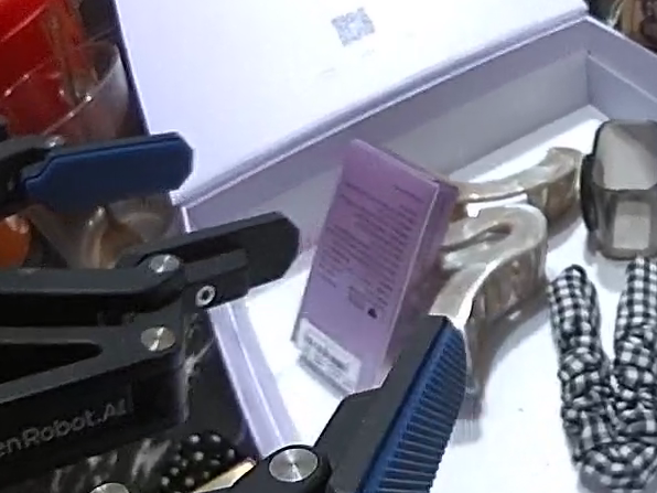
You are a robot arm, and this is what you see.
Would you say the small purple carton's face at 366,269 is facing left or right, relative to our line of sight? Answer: left
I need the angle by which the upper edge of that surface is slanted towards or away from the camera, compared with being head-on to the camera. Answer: 0°
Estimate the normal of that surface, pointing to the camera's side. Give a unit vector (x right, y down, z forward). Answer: (-0.74, -0.04, -0.67)
